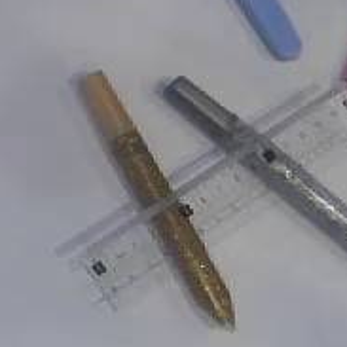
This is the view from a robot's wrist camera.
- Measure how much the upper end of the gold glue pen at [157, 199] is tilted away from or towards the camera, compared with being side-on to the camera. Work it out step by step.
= Ends: upper [88, 76]; lower [230, 329]
Axis, lower to upper (right, down, forward): [-0.46, -0.89, 0.01]
Result: 0°
